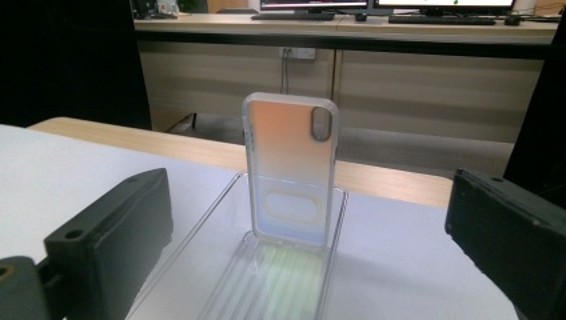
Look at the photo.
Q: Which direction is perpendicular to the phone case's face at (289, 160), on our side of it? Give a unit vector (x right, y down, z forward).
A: x=-0.25, y=0.54, z=-0.80
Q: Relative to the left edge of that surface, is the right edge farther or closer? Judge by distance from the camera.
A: Closer.
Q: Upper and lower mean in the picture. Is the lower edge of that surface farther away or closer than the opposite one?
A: Farther away.
